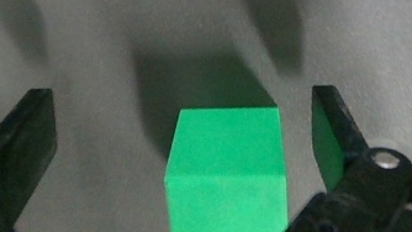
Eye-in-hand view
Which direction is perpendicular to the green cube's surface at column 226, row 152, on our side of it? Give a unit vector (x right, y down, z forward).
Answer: (-0.06, -0.84, -0.54)
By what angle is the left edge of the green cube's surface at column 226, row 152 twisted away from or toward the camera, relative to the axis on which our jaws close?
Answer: 2° away from the camera
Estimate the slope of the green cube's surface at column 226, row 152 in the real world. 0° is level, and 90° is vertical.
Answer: 90°
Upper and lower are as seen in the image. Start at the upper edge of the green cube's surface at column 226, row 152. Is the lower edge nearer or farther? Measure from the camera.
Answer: Nearer
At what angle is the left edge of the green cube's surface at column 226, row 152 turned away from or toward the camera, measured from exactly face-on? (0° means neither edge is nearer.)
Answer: 4° away from the camera
